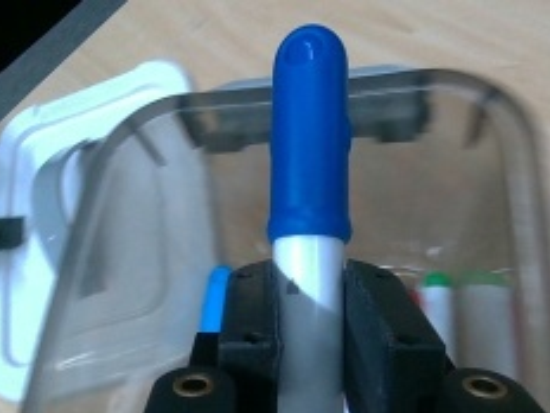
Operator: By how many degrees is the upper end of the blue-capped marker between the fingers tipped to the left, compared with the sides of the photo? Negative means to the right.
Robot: 3
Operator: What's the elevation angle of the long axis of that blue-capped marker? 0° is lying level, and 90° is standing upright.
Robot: 15 degrees
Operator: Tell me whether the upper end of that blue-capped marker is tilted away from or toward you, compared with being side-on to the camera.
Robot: away from me
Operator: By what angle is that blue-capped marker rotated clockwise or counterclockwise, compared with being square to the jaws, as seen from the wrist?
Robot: 2 degrees counterclockwise
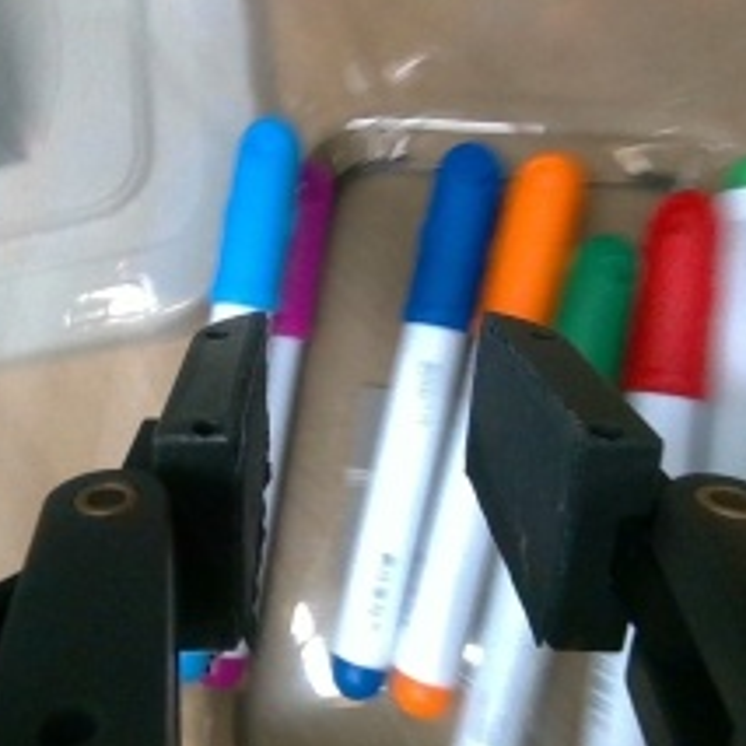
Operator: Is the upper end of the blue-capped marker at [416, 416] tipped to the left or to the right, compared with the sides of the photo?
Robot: to the right
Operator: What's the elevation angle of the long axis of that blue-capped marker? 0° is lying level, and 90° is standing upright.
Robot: 1 degree
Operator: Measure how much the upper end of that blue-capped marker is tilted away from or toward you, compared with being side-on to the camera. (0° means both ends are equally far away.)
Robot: 1 degree away from me
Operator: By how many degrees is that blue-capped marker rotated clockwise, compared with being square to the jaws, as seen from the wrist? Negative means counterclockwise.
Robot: 15
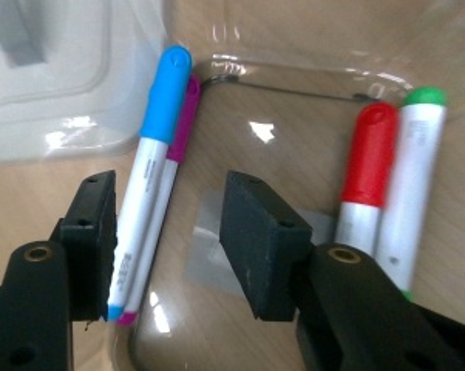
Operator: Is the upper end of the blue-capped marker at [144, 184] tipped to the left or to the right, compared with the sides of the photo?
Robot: to the right
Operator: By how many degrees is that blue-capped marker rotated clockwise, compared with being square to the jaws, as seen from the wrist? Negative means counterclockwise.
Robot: 14
